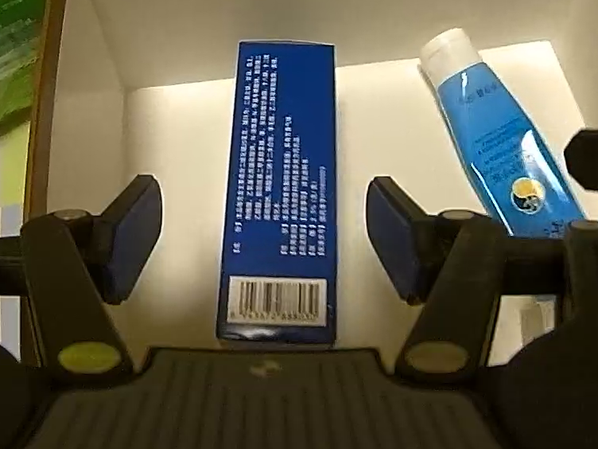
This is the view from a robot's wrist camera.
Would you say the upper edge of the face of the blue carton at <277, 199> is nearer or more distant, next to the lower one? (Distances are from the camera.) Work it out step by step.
Normal (right, down, forward): x=0.04, y=-0.30, z=-0.95
Result: more distant

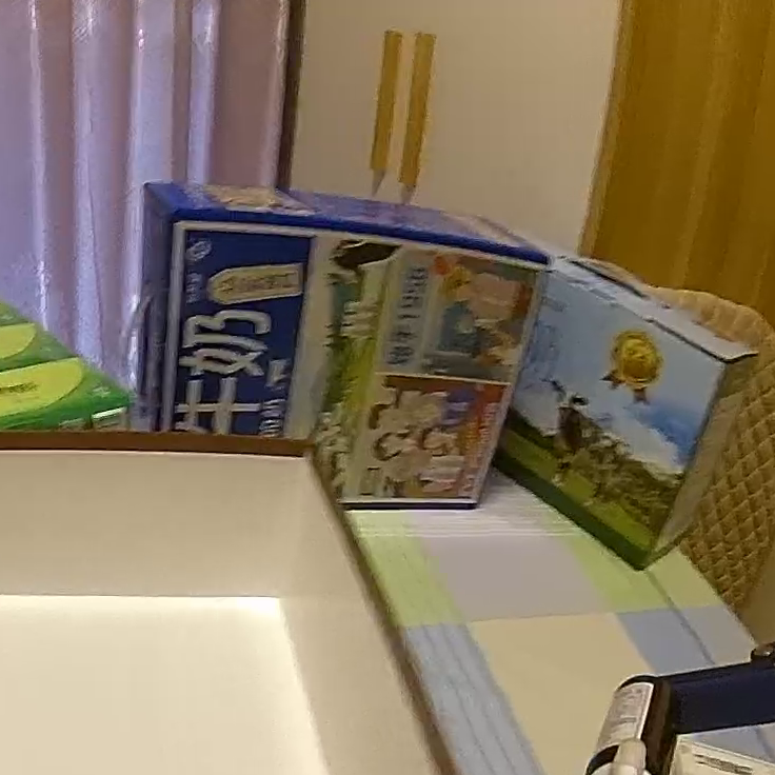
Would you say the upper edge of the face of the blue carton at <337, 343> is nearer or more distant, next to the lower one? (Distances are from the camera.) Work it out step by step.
Normal (right, down, forward): x=0.41, y=0.45, z=-0.79
Result: nearer

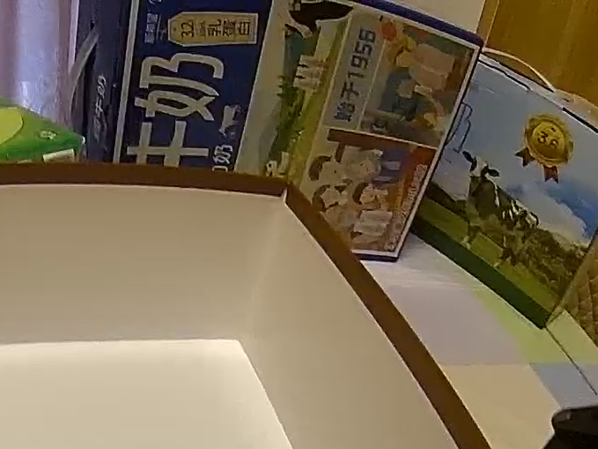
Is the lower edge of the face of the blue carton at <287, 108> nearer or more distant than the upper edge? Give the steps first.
Normal (right, down, forward): x=0.47, y=0.53, z=-0.71
Result: more distant

